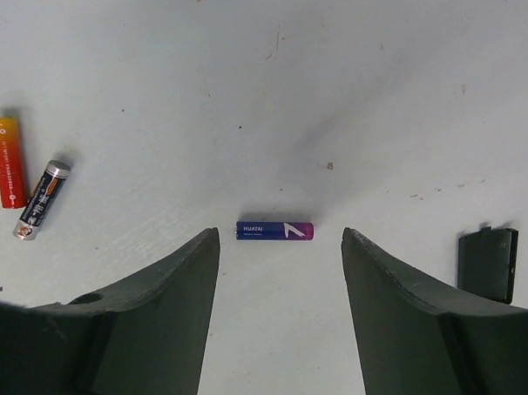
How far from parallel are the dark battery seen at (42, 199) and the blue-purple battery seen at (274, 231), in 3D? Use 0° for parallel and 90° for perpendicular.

62°

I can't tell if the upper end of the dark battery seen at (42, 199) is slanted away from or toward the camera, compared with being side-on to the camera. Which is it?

Toward

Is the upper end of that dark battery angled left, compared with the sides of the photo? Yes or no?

No

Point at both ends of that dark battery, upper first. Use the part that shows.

(61, 161) and (21, 239)

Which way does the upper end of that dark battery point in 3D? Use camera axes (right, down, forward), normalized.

x=0.52, y=-0.84, z=-0.16

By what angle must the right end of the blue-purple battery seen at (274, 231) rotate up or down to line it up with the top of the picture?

Turn it up by 1°

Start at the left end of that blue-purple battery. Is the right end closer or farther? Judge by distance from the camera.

Farther

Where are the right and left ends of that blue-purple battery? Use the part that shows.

(313, 232) and (235, 230)

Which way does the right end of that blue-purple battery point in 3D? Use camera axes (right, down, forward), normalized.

x=0.99, y=0.03, z=0.12

